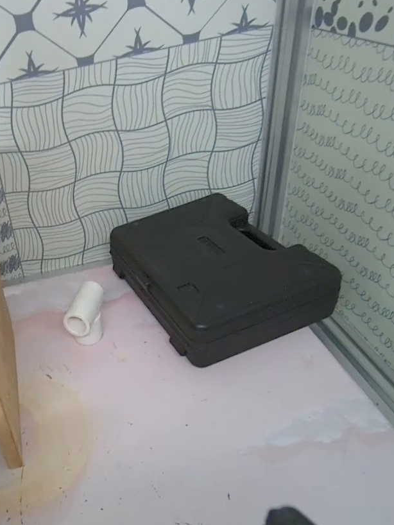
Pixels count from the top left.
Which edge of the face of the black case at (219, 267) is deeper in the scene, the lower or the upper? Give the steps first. Normal (right, down, forward): [0.03, -0.82, -0.57]
Result: The upper edge.
